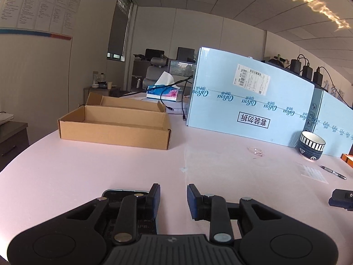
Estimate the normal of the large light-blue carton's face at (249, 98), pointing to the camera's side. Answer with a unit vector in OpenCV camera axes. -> x=-0.07, y=0.34, z=-0.94
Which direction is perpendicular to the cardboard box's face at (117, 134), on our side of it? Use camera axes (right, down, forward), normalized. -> x=0.10, y=0.41, z=-0.91
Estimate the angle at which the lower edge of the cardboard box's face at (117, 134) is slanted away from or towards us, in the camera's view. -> 25 deg away
